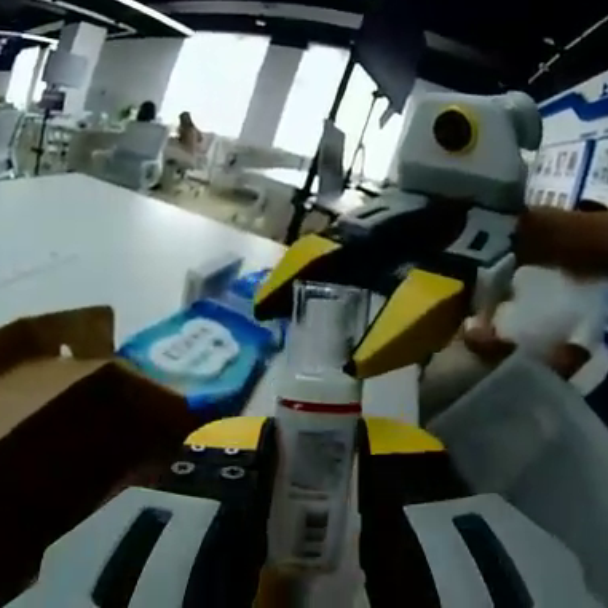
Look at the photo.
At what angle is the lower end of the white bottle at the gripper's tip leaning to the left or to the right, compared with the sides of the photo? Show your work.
Ends: lower 304,570; upper 324,284
Result: To the left by 4°
